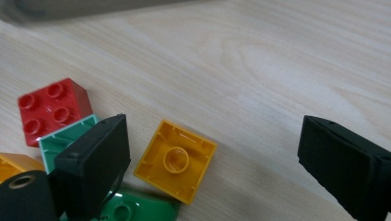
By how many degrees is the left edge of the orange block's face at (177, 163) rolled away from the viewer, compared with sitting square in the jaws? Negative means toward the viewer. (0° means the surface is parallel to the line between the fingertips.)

0

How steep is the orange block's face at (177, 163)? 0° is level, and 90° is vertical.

3 degrees

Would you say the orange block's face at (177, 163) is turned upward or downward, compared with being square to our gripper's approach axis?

upward

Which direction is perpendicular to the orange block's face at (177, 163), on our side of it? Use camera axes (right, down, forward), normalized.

[0.01, -0.33, -0.94]

